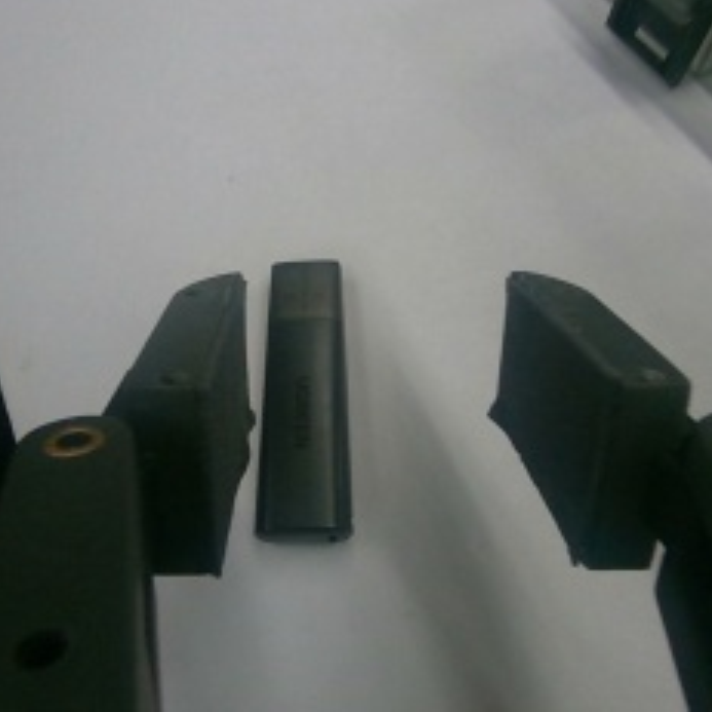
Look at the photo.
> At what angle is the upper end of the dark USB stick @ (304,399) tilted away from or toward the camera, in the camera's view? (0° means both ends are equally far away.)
25° away
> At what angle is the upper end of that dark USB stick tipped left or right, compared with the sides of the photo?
0°
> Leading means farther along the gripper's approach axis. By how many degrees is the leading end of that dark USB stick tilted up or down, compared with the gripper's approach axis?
43° up
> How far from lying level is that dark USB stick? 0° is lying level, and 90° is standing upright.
1°
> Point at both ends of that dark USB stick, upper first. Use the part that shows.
(304,263) and (304,541)
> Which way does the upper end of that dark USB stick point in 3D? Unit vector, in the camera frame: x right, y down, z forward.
[-0.04, -0.89, 0.46]
